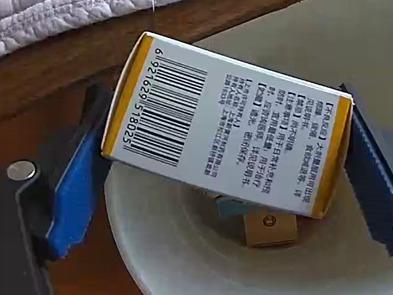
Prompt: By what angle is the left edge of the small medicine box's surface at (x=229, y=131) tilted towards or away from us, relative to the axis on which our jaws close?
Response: 4 degrees towards

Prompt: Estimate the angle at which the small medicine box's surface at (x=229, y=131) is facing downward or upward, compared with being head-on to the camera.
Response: 5 degrees up

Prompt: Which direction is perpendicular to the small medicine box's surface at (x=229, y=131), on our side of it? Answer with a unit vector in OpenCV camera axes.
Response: [0.02, -0.05, -1.00]

